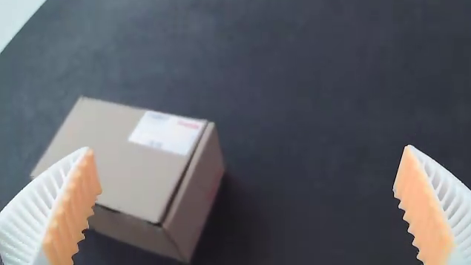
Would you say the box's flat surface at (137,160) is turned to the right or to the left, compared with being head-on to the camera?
left
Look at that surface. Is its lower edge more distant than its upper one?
nope
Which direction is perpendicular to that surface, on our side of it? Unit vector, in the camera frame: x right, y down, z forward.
(-0.12, -0.62, -0.77)
